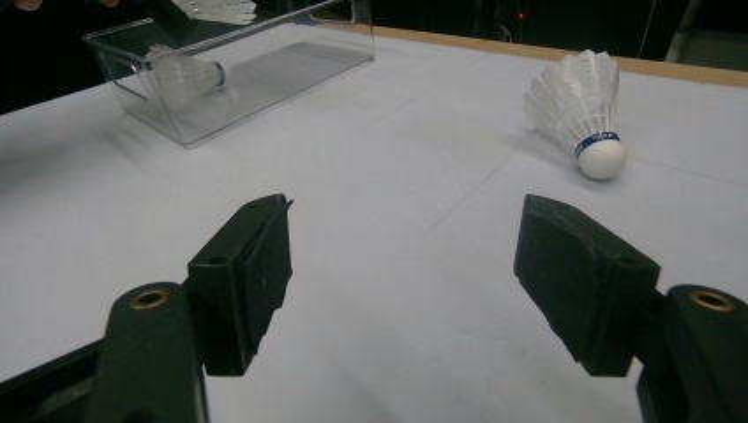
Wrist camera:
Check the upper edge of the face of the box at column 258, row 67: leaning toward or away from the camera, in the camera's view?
Toward the camera
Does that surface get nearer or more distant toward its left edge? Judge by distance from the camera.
Nearer
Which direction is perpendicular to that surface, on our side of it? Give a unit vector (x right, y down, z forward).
(0.74, 0.48, -0.48)
